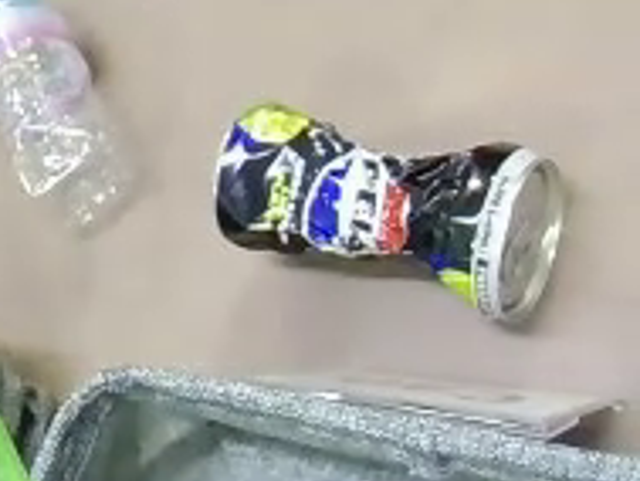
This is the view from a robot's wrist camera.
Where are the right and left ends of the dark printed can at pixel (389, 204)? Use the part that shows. (559, 240) and (217, 171)
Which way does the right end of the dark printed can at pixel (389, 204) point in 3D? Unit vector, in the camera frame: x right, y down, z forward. (0.80, 0.18, -0.57)
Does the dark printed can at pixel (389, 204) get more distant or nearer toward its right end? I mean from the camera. Nearer.
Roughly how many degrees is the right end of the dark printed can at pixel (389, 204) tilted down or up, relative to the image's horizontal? Down by 11 degrees.
